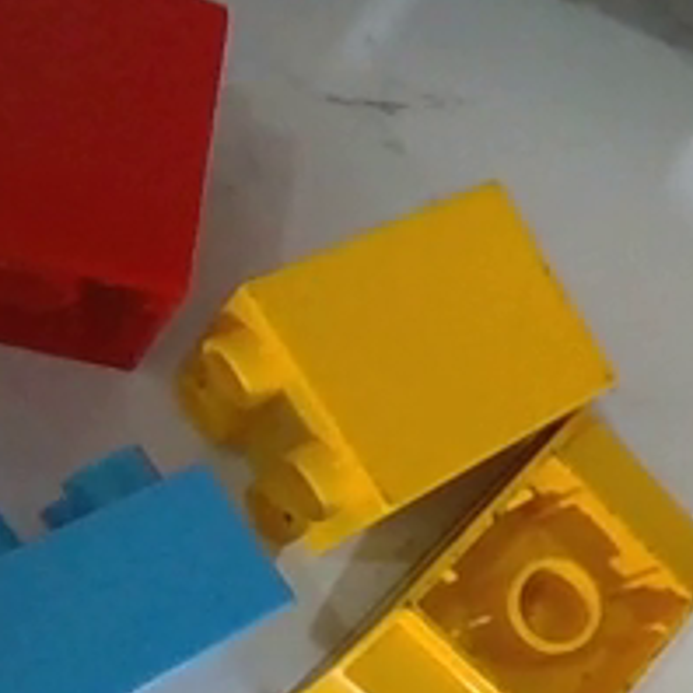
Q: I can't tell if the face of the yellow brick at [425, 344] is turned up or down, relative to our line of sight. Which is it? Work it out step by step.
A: Normal (right, down, forward): x=0.29, y=-0.30, z=-0.91
Result: Up
